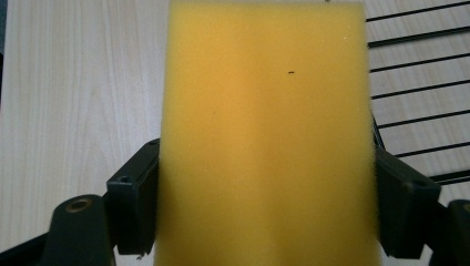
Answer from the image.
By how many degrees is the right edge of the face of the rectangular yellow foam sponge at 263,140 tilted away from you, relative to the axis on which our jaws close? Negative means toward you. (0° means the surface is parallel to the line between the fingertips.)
0
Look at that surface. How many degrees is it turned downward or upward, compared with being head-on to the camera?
5° upward.
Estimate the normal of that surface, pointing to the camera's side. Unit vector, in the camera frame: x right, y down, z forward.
[0.00, -0.12, -0.99]
